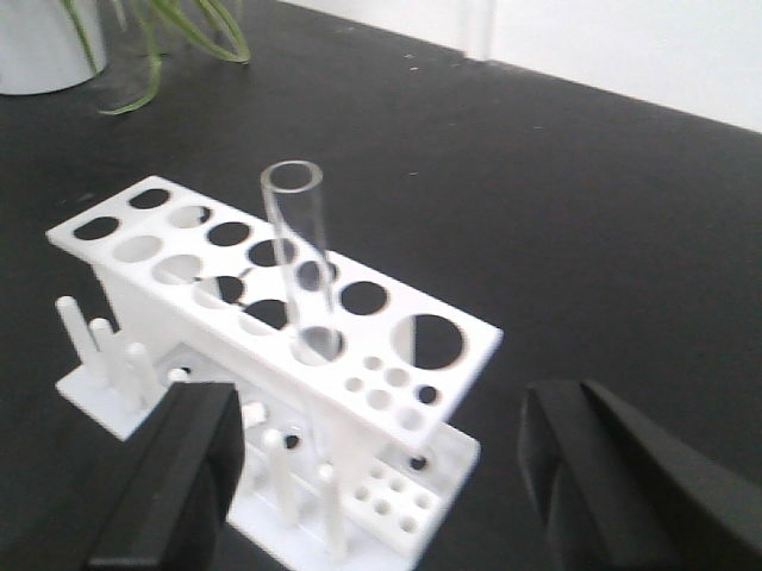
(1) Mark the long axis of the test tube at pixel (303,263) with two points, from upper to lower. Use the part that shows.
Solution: (289,160) and (318,364)
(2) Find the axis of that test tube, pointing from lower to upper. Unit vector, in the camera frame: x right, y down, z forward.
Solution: (-0.01, -0.69, -0.72)
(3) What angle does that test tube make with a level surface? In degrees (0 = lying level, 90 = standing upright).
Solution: 86 degrees
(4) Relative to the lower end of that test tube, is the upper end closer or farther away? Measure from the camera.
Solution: Closer
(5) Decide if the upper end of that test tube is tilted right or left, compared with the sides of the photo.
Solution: Left
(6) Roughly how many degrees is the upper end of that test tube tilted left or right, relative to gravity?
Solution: 2 degrees left
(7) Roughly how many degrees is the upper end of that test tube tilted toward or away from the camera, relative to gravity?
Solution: 4 degrees toward
